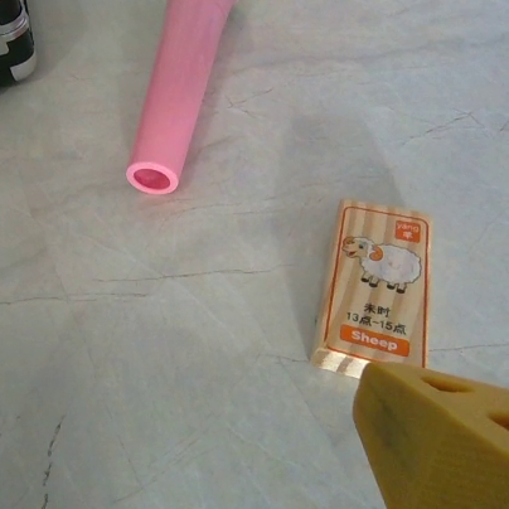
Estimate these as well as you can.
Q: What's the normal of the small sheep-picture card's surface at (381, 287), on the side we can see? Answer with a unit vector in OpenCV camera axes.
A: [0.04, -0.55, -0.83]
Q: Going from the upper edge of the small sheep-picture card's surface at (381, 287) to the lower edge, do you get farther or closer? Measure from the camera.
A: closer
